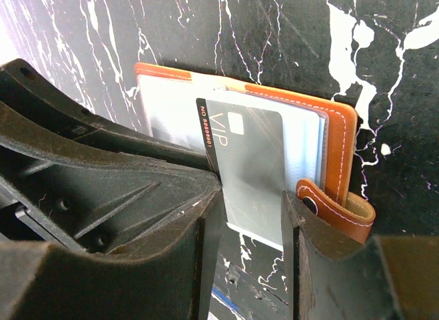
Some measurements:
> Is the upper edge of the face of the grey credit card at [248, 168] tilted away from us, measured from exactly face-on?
No.
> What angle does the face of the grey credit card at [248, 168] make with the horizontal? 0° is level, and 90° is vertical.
10 deg.
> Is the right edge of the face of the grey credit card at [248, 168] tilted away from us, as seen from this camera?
No.
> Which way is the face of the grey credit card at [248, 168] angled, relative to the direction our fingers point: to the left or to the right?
Left.
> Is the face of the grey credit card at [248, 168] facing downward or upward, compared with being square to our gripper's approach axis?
Up.
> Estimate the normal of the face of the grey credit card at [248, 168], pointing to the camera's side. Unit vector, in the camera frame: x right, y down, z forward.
(-0.62, 0.47, -0.63)
